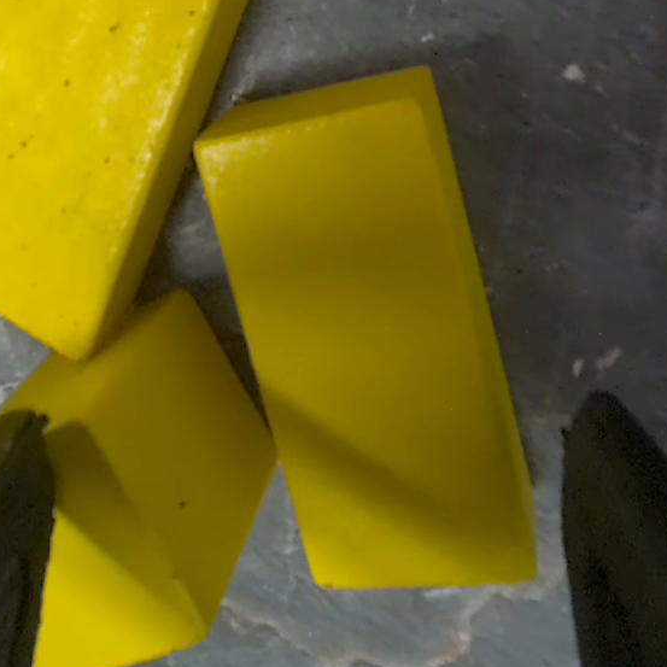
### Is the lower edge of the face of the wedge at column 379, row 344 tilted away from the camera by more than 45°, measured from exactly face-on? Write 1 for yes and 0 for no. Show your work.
Normal (right, down, forward): [-0.21, 0.51, -0.84]
Result: 0

